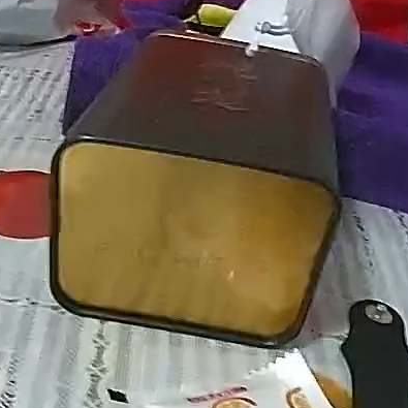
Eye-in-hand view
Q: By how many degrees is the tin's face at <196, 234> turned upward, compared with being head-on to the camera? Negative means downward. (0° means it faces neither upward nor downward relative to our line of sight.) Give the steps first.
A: Normal (right, down, forward): (-0.12, 0.49, -0.86)
Result: -33
